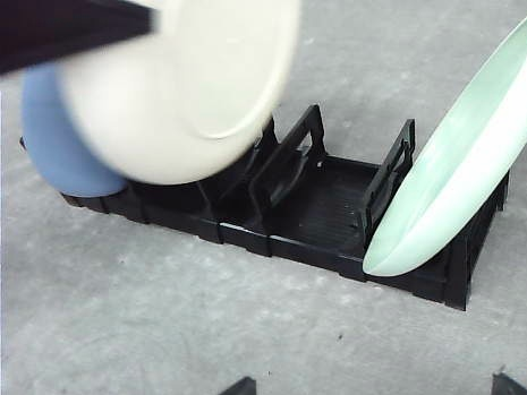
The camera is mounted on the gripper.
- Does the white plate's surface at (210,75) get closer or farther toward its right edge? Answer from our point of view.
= farther
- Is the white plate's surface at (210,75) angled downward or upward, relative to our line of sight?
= downward
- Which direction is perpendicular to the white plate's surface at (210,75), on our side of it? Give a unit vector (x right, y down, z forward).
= [0.69, 0.36, -0.63]
